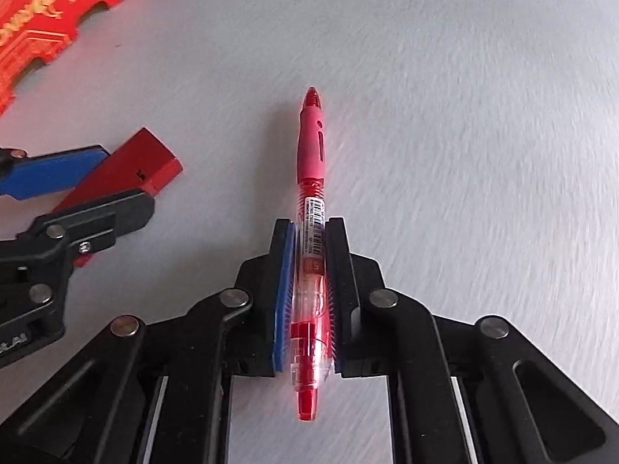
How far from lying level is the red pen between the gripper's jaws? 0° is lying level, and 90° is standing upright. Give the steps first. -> Ends: upper 311,87; lower 307,420
Axis, lower to upper (right, down, forward): [0.01, -0.87, 0.49]
Up: [-0.08, -0.39, -0.92]
Result: 7°.
